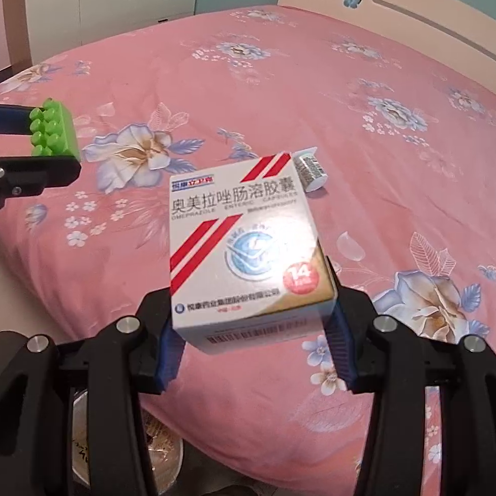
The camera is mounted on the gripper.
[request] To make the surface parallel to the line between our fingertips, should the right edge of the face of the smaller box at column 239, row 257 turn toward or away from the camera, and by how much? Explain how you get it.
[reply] Normal (right, down, forward): (-0.15, -0.47, -0.87)
Line between the fingertips: (1.00, 0.00, -0.02)
Result: turn it away from the camera by 7°
